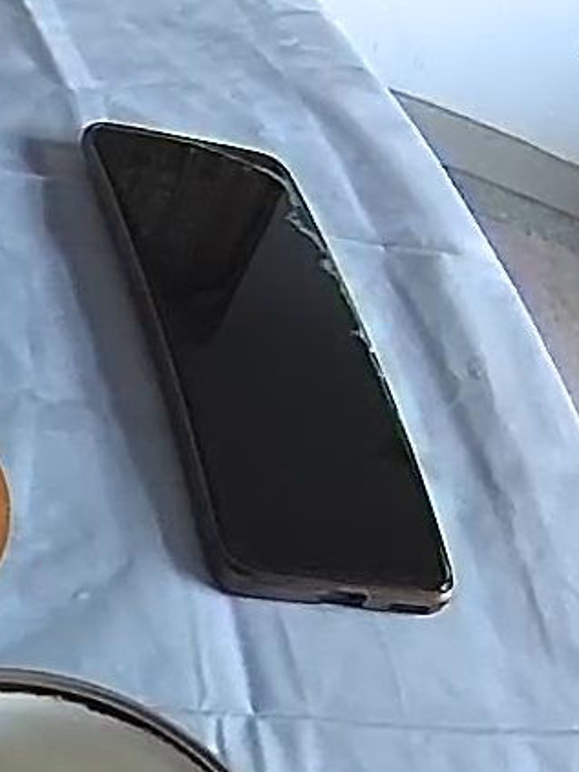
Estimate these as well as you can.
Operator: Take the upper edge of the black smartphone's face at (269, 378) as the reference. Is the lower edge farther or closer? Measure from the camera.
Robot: closer
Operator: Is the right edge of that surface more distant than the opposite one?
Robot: yes
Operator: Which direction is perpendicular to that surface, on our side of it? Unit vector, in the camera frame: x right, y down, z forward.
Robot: (0.44, -0.65, -0.62)
